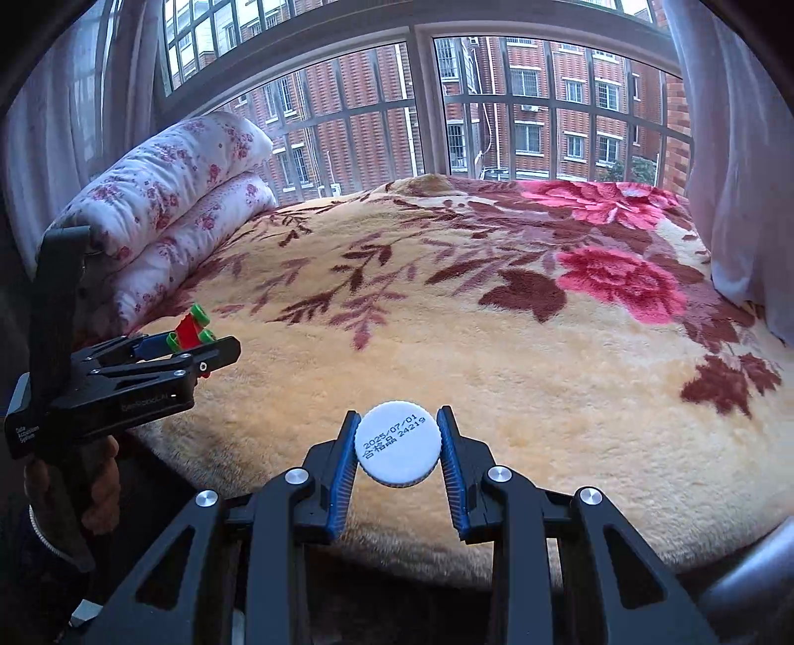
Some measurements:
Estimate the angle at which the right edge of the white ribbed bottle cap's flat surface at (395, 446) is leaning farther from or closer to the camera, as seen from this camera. 4° closer to the camera.
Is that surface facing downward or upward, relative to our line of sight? Upward.
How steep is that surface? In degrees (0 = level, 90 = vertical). 16°.
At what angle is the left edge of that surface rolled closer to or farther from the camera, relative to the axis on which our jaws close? 4° farther from the camera.
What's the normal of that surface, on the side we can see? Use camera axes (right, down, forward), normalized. (-0.07, -0.54, -0.84)
